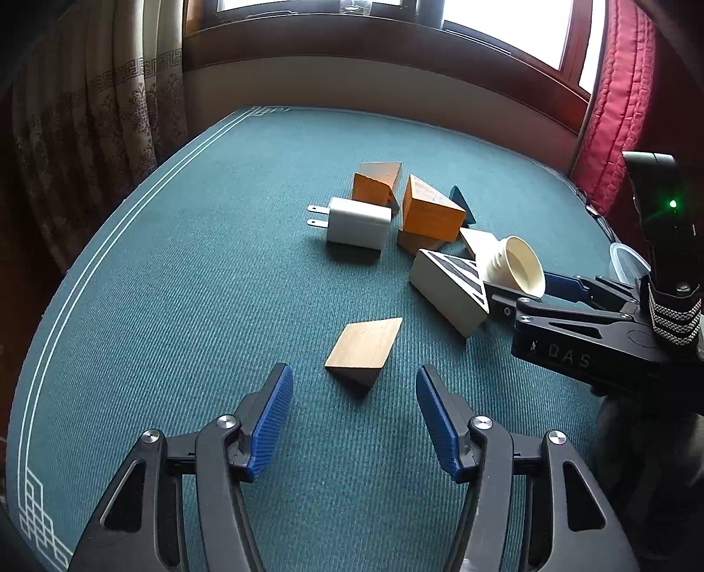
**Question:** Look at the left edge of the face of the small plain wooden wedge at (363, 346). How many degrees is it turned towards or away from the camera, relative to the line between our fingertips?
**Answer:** 22° away

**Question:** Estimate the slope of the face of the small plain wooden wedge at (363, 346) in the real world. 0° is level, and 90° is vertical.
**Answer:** 31°

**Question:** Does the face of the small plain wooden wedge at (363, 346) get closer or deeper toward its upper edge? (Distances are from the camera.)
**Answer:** deeper

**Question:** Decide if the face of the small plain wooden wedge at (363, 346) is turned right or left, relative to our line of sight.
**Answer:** left

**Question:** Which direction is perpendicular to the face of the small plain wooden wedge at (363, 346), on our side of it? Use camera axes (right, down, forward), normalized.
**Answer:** (-0.37, -0.73, -0.57)

